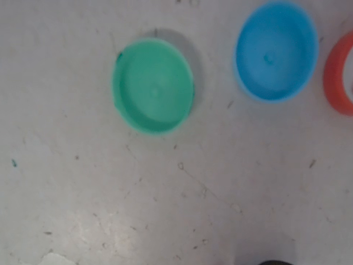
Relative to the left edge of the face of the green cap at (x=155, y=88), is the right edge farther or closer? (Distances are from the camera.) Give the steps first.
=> Normal (right, down, forward): (-0.07, 0.13, -0.99)
Result: Closer
